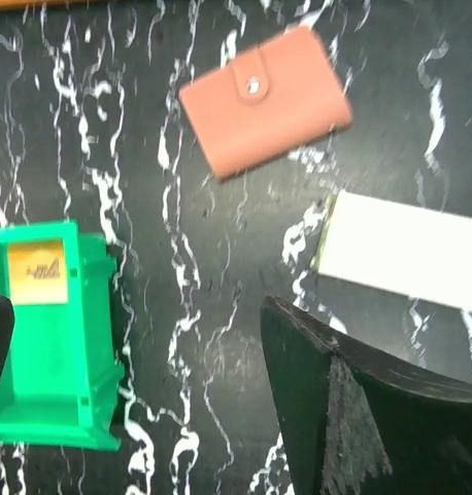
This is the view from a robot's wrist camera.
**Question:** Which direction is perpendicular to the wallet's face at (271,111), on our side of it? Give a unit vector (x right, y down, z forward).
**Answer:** [-0.09, 0.03, -1.00]

